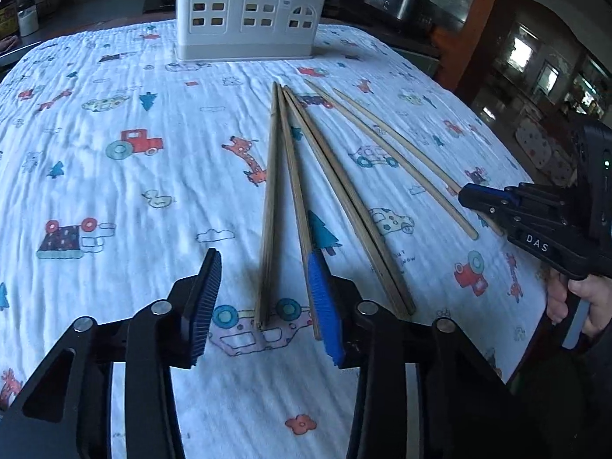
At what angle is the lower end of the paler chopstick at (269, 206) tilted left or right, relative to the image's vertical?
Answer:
left by 3°
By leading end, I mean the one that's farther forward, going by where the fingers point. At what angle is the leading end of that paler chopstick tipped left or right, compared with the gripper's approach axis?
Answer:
right by 4°
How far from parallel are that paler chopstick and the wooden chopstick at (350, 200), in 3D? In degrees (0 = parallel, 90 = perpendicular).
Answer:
19°
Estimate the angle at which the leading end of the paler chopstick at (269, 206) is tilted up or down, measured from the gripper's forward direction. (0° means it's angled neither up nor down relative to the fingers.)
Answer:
up by 34°
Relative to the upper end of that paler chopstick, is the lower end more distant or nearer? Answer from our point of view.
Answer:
nearer
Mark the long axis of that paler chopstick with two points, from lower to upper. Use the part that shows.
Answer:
(262, 329) and (276, 82)
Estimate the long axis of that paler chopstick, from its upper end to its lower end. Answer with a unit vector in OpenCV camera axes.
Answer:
x=0.03, y=0.85, z=-0.53
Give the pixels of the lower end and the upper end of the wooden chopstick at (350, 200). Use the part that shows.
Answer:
(407, 317) and (282, 87)
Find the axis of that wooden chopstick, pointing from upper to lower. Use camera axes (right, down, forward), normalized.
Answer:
x=0.35, y=0.84, z=-0.42
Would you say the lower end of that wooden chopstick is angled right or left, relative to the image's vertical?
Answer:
right
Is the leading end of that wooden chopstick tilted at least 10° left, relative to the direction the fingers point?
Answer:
yep
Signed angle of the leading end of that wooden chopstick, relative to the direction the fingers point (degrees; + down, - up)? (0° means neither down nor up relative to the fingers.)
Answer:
-37
